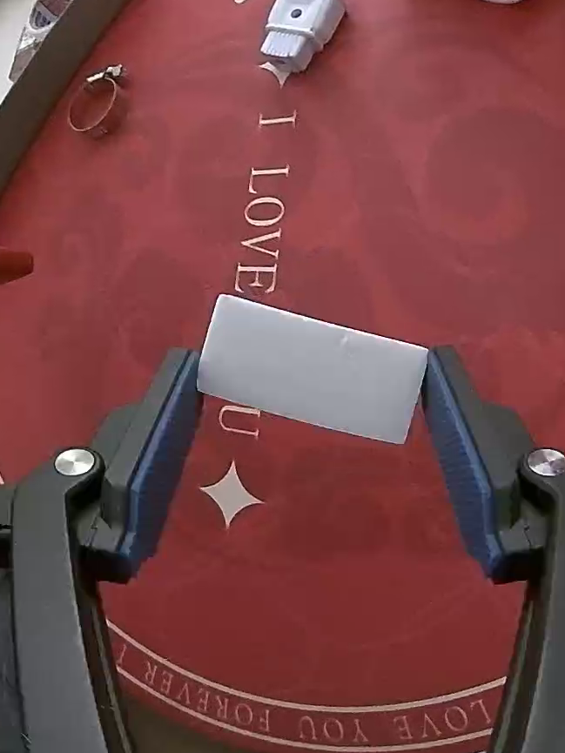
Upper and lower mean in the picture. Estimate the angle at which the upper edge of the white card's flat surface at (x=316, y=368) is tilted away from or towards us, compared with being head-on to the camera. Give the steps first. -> Normal (right, down, forward): [-0.06, 0.11, -0.99]
Result: 6° towards
